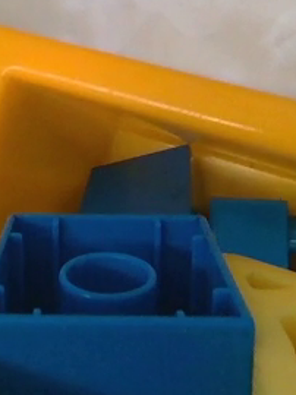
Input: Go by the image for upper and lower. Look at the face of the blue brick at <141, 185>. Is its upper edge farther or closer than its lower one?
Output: Farther.
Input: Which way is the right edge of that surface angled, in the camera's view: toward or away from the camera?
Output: Toward the camera.
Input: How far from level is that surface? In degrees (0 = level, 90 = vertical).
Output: 42 degrees.
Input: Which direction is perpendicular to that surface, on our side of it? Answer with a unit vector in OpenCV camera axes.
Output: [-0.31, -0.67, -0.68]
